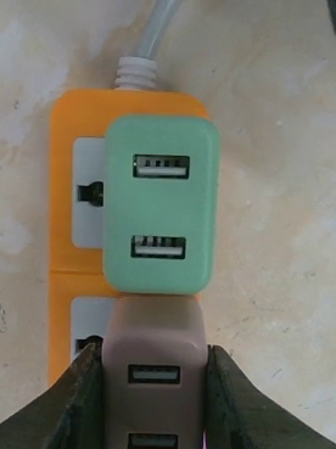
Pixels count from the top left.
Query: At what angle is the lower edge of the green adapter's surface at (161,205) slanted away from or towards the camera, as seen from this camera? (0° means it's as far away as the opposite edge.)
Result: 4 degrees away
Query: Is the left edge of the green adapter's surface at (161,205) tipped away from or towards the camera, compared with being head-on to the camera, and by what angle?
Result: 1 degree away
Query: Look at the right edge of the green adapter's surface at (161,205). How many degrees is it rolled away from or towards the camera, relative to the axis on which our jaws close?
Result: 1 degree towards
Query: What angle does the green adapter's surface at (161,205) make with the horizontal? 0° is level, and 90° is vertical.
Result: 0 degrees
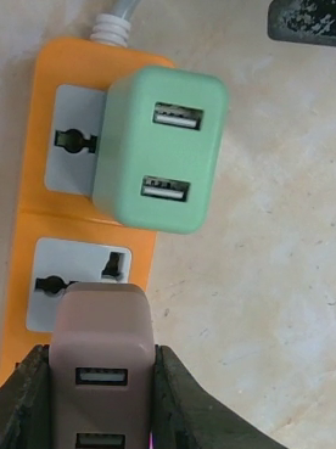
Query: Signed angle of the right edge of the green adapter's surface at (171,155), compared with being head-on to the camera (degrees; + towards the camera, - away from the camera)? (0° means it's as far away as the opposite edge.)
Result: -16
